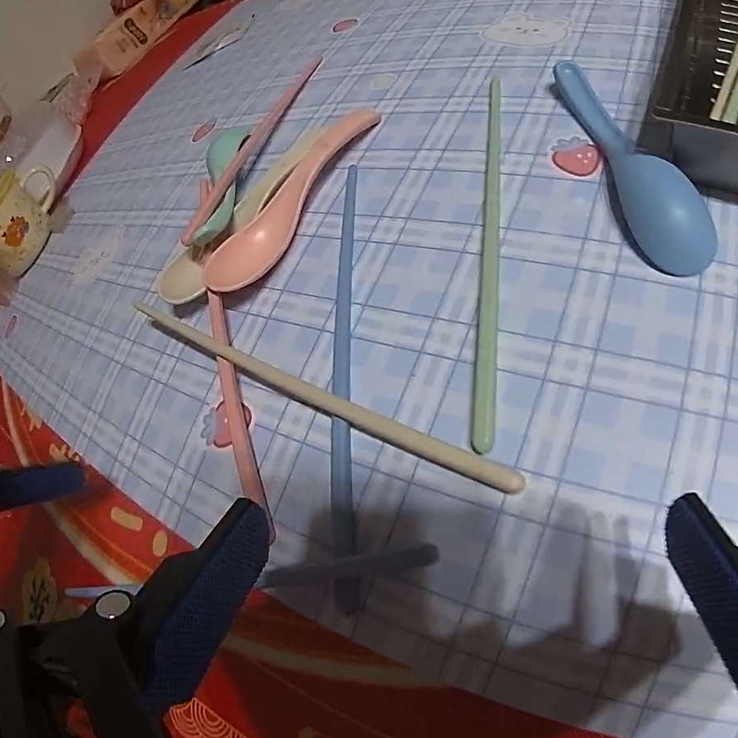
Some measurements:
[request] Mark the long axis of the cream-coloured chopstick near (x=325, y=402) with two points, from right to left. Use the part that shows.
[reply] (x=523, y=487) and (x=134, y=305)
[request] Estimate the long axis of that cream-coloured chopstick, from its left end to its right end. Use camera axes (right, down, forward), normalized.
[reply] (0.79, 0.31, -0.52)
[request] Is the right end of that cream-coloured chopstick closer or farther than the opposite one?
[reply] Closer
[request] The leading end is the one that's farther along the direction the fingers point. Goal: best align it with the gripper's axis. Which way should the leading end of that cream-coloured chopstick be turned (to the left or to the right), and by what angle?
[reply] Turn it 63 deg to the right
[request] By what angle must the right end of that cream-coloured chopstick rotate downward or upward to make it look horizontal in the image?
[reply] Turn it 25 deg upward
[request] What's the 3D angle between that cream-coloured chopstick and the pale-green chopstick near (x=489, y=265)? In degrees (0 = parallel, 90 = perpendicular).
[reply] 67 deg
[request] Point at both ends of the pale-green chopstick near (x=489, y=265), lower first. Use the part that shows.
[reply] (x=482, y=454) and (x=494, y=77)
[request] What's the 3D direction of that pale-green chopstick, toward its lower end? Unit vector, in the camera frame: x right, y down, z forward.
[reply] (-0.14, 0.90, -0.40)
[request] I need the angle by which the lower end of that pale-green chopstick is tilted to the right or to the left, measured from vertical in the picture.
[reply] 2 deg to the left
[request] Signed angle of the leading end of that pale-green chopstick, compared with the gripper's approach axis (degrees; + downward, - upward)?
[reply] -49
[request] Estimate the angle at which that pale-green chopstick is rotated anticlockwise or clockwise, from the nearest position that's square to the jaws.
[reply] 4 deg clockwise
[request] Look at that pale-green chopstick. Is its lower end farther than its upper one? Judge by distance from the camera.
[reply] No
